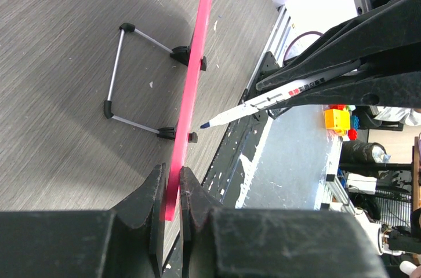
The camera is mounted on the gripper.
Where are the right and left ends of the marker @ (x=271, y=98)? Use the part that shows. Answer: (x=360, y=61) and (x=200, y=127)
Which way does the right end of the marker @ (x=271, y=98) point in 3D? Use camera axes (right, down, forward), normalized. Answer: [0.91, -0.38, 0.15]
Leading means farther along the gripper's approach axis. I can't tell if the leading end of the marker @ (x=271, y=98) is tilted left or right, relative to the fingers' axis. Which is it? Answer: right
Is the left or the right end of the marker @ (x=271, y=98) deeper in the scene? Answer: right
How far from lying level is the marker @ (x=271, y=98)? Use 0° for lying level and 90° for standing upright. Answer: 37°
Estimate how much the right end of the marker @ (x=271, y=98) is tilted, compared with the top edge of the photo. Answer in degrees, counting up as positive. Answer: 23
